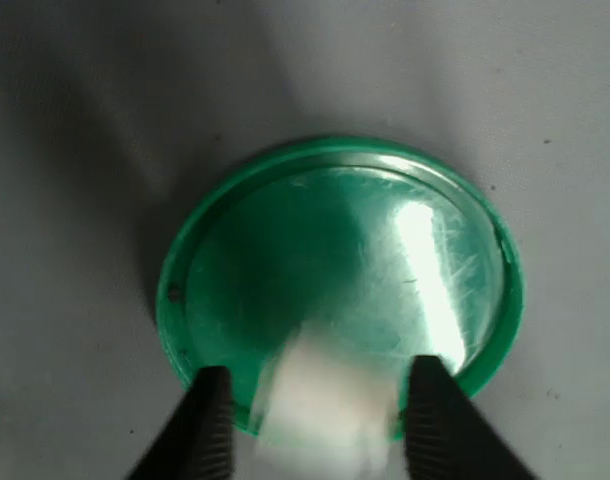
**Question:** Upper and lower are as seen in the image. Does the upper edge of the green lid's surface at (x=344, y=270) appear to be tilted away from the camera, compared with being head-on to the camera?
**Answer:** no

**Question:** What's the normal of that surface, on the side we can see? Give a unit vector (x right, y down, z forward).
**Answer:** [0.05, 0.47, -0.88]

